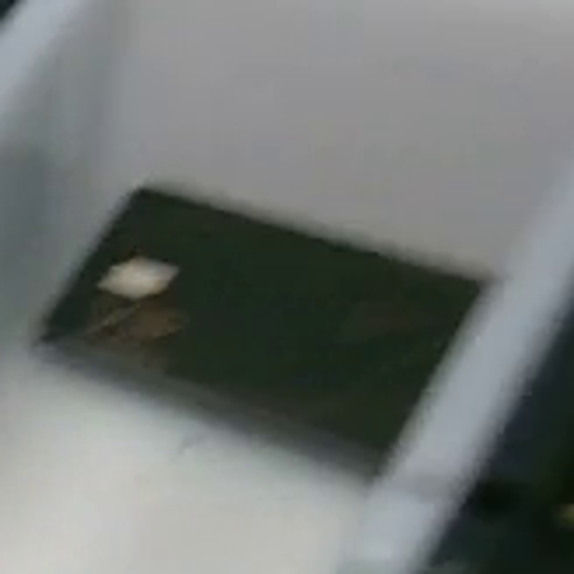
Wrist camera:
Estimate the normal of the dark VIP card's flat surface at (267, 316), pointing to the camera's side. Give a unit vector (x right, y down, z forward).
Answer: (0.11, -0.64, -0.76)
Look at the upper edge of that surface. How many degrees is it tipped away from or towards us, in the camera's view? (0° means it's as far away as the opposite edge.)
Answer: 39 deg away
